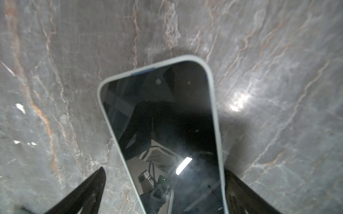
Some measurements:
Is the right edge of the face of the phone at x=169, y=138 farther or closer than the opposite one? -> closer
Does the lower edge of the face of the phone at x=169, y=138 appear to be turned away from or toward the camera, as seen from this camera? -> away
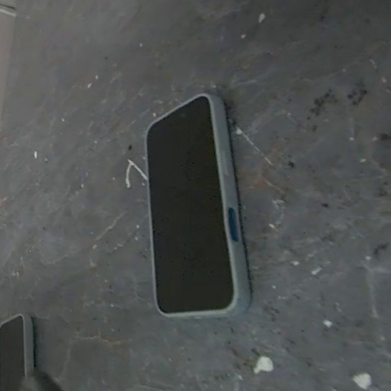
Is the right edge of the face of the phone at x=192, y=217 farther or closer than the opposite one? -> closer
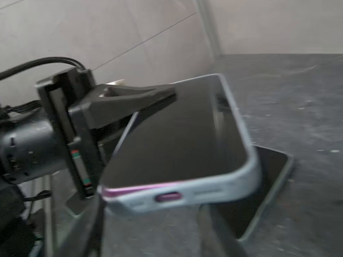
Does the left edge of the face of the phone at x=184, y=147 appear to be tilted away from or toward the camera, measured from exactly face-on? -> away
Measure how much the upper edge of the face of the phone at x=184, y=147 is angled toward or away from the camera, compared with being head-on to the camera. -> 59 degrees away
